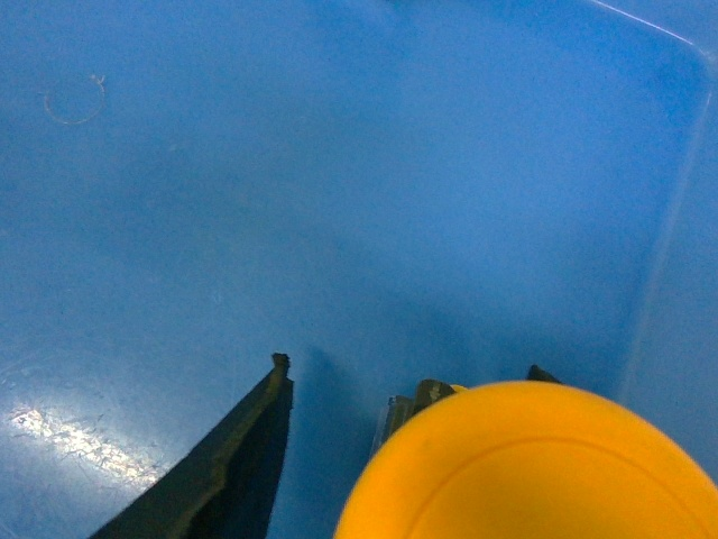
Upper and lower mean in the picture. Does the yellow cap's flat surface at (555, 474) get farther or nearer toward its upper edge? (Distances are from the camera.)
farther

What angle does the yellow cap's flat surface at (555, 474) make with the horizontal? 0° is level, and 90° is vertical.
22°

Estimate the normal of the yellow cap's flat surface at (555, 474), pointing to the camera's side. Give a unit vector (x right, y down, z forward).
[0.02, -0.61, -0.79]

